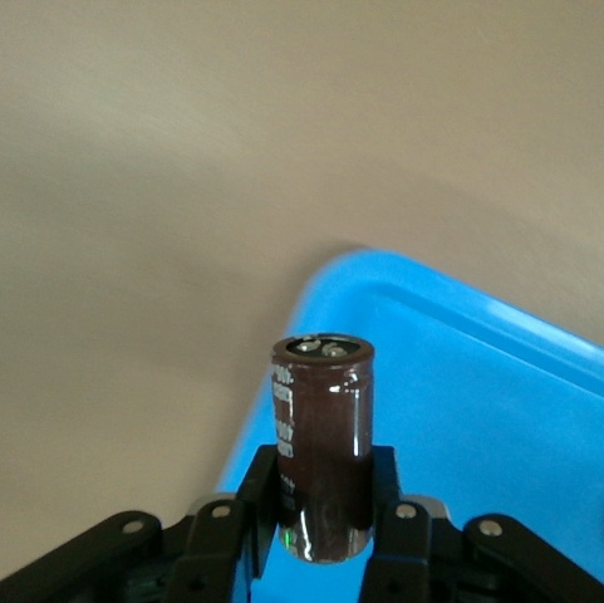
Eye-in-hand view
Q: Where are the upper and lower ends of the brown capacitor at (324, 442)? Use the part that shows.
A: (322, 334) and (326, 562)
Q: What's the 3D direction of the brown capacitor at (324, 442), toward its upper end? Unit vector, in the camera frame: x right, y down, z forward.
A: (-0.02, -0.99, -0.17)
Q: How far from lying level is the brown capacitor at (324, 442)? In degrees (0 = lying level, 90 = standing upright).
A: 2°
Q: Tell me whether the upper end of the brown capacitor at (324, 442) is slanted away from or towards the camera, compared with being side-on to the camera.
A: towards
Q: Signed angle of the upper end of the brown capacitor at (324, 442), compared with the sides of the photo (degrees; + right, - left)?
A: -1
